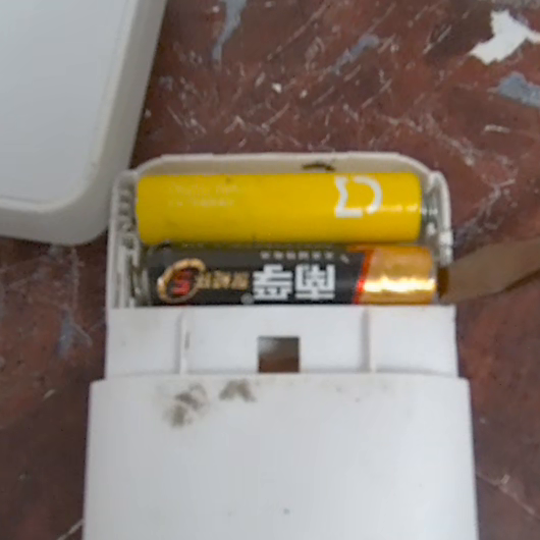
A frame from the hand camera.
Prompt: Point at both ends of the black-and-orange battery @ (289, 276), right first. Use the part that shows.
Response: (436, 274) and (141, 278)

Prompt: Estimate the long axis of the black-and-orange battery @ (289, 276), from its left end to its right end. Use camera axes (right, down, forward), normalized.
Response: [1.00, -0.01, -0.05]

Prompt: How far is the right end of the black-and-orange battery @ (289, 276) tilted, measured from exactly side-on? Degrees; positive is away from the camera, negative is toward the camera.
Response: -2

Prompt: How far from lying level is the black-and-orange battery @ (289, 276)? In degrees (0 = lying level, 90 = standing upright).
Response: 0 deg.

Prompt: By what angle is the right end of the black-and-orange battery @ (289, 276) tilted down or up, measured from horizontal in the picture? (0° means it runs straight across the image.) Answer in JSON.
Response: {"direction": "up", "degrees": 1}

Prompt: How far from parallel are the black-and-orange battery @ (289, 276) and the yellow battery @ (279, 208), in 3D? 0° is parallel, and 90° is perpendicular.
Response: 0 deg.

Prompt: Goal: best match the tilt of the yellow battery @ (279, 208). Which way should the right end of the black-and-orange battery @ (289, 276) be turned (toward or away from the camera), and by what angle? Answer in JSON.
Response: {"turn": "none", "degrees": 0}

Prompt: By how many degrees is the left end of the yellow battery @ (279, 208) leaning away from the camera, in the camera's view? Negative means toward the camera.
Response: 2

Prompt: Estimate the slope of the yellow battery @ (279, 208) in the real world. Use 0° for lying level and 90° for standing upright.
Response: 0 deg.

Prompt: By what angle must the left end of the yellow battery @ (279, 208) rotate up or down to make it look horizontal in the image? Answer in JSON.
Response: {"turn": "up", "degrees": 1}

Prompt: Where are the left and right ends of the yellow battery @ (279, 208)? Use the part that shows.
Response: (135, 211) and (422, 206)

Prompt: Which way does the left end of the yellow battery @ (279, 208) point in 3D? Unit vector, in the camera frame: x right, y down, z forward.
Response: [-1.00, 0.02, 0.05]

